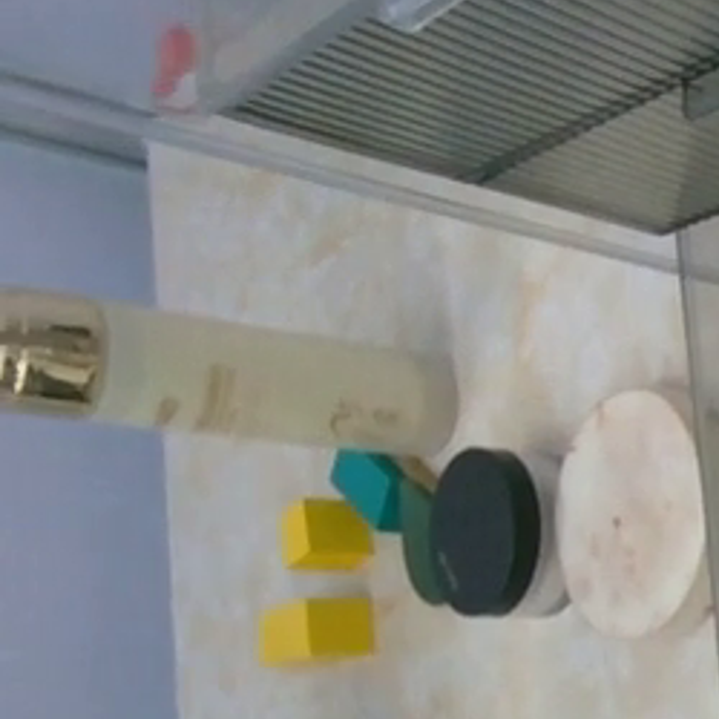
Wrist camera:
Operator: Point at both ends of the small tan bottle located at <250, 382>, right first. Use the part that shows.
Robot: <454, 406> and <0, 351>
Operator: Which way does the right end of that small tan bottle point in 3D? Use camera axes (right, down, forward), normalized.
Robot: [0.93, 0.10, 0.34]
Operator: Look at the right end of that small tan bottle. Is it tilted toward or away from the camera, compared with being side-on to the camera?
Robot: Away.
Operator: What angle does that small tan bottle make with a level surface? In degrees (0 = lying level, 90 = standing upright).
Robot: 88 degrees.
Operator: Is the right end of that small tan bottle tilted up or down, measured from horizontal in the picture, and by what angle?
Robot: 7 degrees down.
